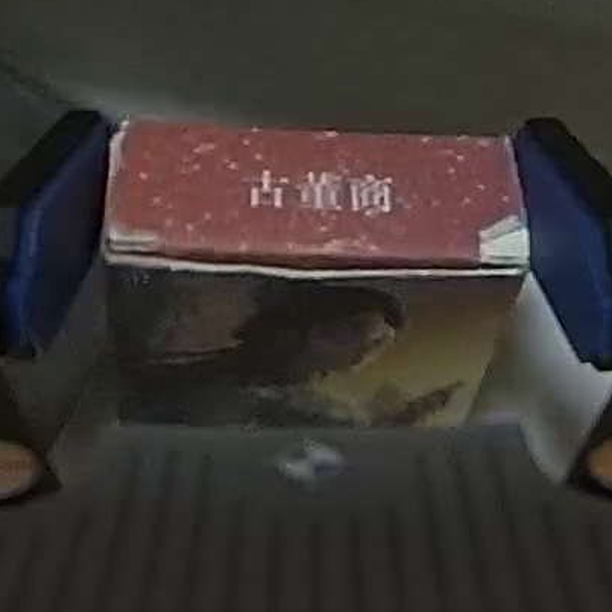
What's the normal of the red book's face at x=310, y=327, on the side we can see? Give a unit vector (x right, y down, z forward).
[0.06, 0.81, -0.59]

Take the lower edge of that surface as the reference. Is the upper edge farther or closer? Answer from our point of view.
Closer

